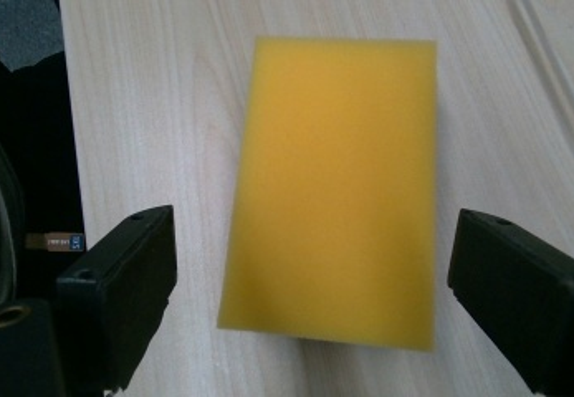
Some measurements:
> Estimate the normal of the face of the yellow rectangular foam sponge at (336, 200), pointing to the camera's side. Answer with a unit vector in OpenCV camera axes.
(-0.06, -0.21, -0.98)
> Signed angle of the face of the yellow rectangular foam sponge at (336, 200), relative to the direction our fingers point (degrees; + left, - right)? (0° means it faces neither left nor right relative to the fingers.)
6
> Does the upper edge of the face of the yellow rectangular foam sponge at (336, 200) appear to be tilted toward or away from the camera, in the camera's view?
away from the camera
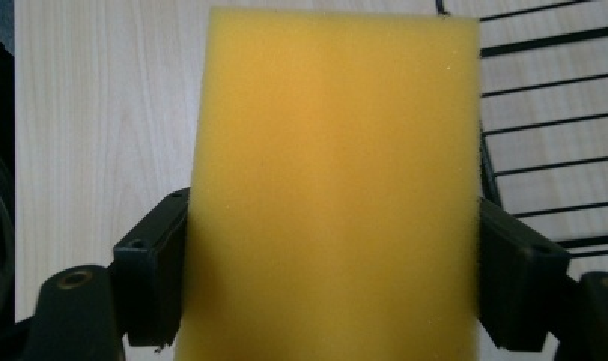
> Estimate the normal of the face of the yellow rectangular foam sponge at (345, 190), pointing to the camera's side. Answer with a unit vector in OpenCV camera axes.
(0.02, -0.08, -1.00)
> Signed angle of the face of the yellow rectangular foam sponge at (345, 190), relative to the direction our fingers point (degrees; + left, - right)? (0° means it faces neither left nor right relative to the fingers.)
2
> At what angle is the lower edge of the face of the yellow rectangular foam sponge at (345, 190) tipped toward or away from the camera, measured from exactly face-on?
toward the camera by 3 degrees
